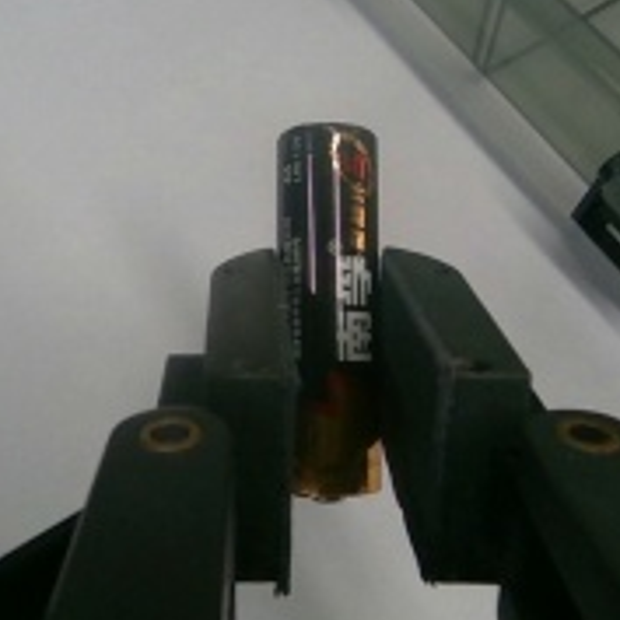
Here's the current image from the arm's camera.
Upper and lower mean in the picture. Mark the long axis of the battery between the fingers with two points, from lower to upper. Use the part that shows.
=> (343, 499) and (324, 123)
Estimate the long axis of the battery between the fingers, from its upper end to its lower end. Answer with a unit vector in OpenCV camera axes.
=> (0.05, 1.00, 0.01)
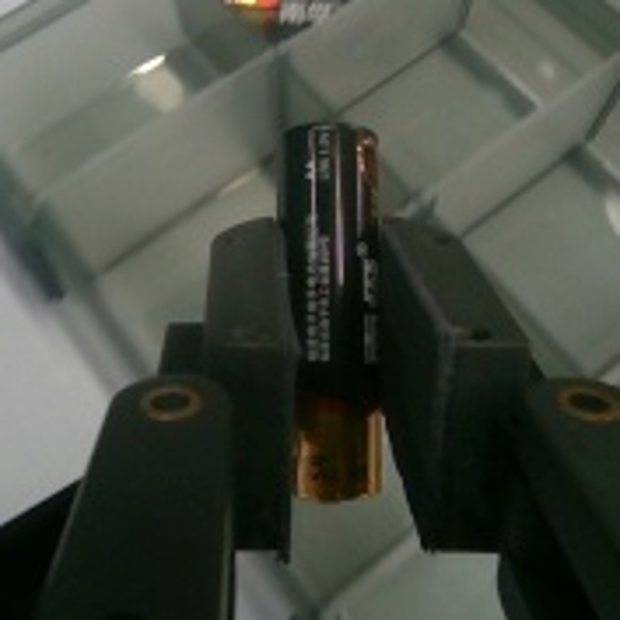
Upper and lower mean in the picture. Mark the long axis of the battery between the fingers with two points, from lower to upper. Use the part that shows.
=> (339, 499) and (338, 123)
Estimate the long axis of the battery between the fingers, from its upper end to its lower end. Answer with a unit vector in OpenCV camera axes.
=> (0.00, 0.99, -0.11)
